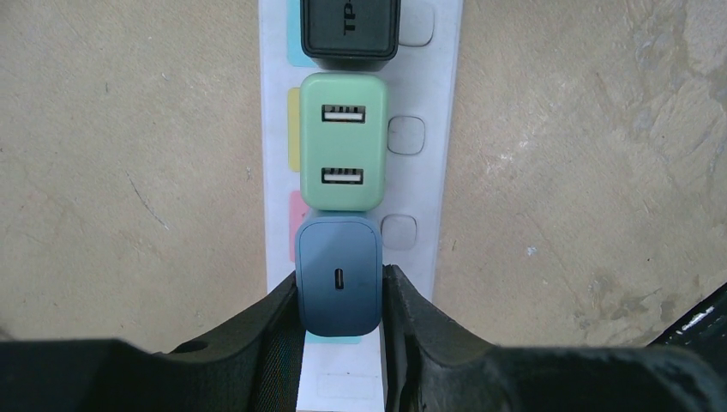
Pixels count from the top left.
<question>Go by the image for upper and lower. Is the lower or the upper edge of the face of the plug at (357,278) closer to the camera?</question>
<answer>Upper.</answer>
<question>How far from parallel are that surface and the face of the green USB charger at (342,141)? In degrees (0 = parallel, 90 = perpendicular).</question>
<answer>6 degrees.</answer>
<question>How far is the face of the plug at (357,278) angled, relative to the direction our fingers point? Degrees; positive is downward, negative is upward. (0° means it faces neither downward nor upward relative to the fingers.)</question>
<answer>-36</answer>
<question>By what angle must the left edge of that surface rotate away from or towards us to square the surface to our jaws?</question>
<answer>Turn it 1 degree away from us.</answer>
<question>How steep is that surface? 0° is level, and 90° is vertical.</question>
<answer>5 degrees.</answer>
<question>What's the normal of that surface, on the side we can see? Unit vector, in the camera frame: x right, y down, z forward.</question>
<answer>x=0.01, y=0.20, z=-0.98</answer>
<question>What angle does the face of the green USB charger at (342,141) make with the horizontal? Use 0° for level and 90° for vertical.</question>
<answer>9 degrees.</answer>
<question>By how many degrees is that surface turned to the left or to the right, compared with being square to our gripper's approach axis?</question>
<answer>9 degrees right.</answer>
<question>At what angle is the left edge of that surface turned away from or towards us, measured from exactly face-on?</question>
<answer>3 degrees towards.</answer>
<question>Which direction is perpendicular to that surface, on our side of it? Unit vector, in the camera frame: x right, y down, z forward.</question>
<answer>x=0.12, y=0.19, z=-0.97</answer>
